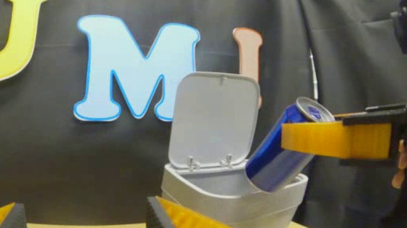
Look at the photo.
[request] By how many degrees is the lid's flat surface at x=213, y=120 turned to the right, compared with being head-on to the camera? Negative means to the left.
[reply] 35
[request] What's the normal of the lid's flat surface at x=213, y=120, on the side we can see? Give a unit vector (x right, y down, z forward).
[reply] [0.53, 0.06, -0.84]
